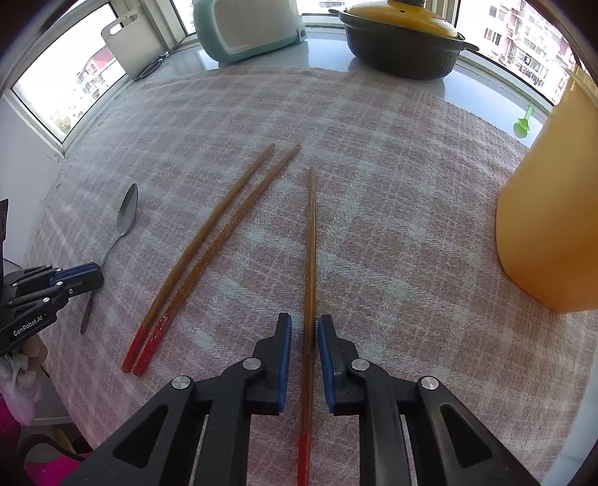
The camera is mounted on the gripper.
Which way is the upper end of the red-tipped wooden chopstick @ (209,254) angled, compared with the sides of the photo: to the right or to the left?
right
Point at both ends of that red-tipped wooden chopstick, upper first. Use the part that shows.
(301,144) and (136,375)
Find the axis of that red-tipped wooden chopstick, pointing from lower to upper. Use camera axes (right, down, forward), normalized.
x=0.57, y=-0.79, z=0.24
